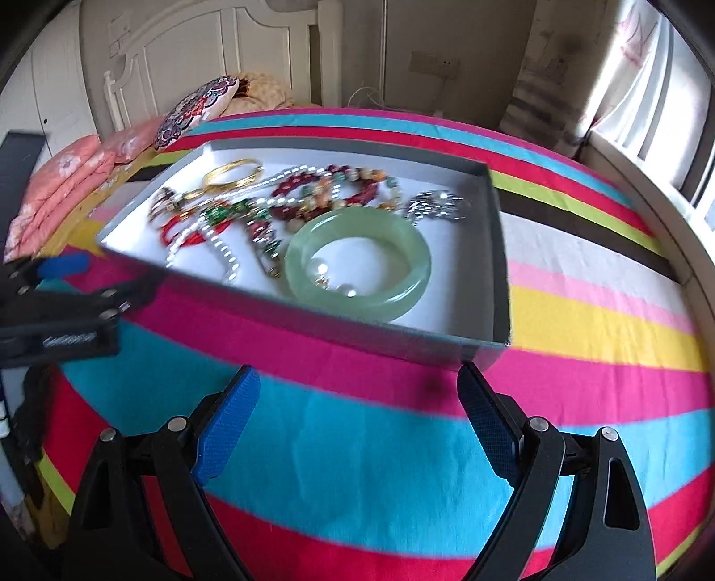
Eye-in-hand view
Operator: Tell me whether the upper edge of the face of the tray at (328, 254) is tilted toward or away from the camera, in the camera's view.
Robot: away
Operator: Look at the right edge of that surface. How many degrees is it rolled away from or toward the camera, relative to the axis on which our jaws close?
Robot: 0 deg
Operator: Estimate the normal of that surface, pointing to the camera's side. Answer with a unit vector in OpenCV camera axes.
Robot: [0.00, -0.58, -0.81]
